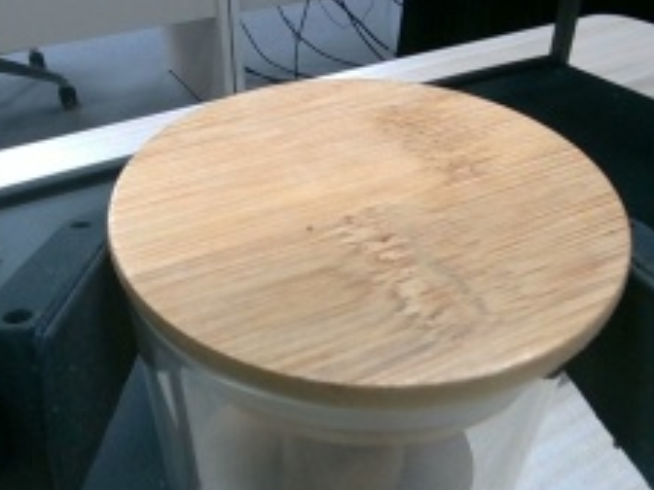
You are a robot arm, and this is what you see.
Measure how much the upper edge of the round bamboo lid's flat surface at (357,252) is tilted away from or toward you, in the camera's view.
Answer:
47 degrees away
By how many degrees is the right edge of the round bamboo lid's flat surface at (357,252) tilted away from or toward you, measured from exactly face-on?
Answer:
6 degrees away
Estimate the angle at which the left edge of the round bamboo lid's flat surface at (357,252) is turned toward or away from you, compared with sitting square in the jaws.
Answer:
1 degree toward
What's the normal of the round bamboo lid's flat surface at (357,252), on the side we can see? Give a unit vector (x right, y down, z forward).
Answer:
[0.04, -0.74, -0.67]
